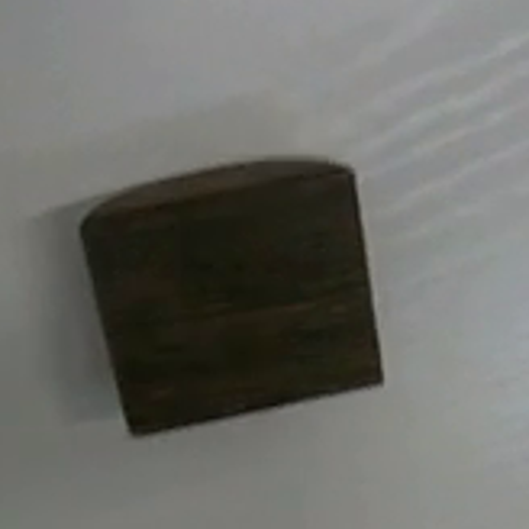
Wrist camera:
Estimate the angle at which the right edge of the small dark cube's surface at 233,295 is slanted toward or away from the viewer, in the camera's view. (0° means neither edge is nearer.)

7 deg away from the viewer

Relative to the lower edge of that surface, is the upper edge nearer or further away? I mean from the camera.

nearer

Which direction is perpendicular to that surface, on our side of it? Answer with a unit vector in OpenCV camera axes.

x=0.14, y=0.19, z=-0.97

